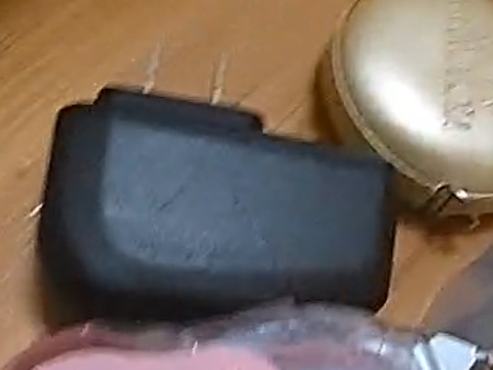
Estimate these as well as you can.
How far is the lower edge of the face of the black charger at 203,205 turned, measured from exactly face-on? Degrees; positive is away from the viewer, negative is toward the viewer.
-19
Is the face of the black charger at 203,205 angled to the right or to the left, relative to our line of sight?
To the right.
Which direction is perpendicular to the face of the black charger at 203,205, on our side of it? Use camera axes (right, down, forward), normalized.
[0.23, -0.35, -0.91]
